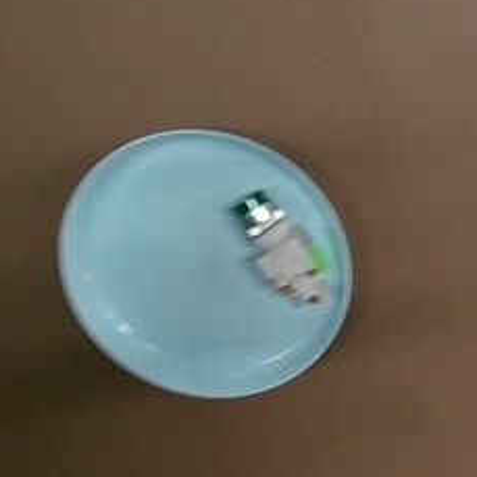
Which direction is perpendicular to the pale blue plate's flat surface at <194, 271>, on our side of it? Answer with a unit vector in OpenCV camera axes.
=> (-0.22, 0.28, -0.93)
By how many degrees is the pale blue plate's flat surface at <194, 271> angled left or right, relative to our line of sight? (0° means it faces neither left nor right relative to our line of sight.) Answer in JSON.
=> {"direction": "left", "degrees": 16}
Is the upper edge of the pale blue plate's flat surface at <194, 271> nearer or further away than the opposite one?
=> nearer
